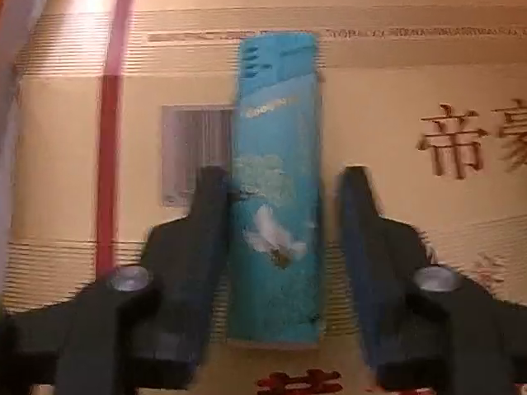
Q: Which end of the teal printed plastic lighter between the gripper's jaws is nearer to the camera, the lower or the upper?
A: the lower end
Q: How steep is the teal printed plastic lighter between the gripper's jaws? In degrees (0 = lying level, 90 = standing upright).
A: 6 deg
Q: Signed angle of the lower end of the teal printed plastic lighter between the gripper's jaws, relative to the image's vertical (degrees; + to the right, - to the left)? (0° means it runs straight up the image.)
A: 0
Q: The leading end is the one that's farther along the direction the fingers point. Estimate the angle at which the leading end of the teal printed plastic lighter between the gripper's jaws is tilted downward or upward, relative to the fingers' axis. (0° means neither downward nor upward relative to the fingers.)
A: upward by 46 deg
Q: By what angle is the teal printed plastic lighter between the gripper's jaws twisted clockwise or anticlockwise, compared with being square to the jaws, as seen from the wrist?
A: 0 deg
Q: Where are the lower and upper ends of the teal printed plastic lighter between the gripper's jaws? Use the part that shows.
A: column 278, row 347 and column 278, row 31
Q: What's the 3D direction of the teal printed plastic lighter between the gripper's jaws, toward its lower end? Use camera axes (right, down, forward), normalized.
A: (-0.01, 0.98, -0.21)
